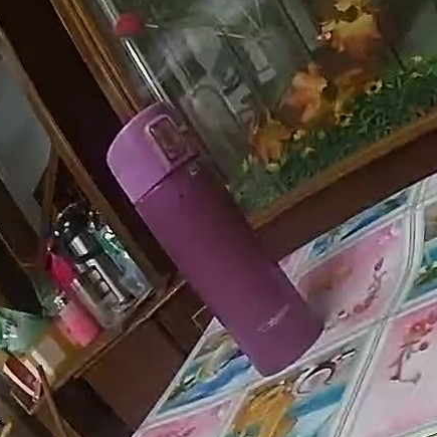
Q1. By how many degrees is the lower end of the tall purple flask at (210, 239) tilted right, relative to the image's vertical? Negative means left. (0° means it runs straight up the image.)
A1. 37

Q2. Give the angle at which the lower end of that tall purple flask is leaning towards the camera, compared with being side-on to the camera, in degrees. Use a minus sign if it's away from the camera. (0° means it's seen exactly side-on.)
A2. -8

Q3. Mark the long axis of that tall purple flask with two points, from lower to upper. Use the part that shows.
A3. (301, 355) and (128, 122)

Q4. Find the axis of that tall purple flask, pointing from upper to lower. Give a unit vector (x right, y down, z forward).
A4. x=0.61, y=0.78, z=0.11

